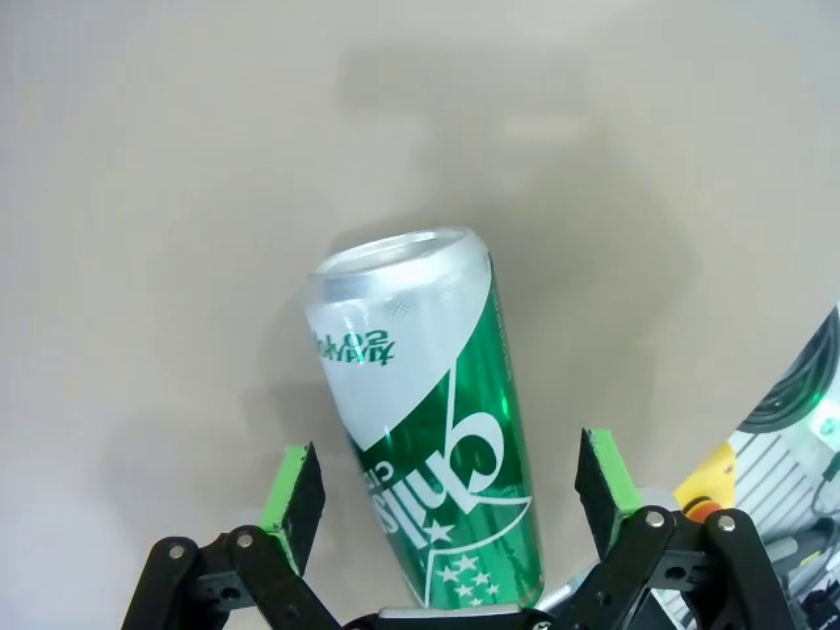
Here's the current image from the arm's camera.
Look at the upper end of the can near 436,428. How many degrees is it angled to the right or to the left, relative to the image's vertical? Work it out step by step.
Ends: upper 390,237; lower 482,618
Result: 14 degrees left.
